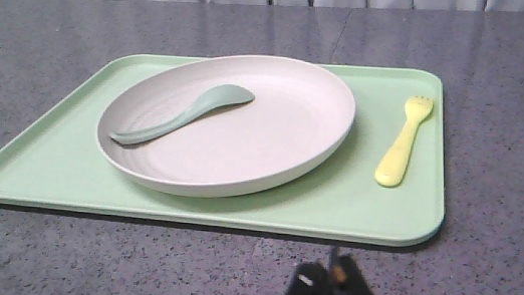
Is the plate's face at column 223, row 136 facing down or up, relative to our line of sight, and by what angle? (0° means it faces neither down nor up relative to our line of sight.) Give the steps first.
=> Normal (right, down, forward): (-0.07, -0.80, -0.59)
Result: 55° up
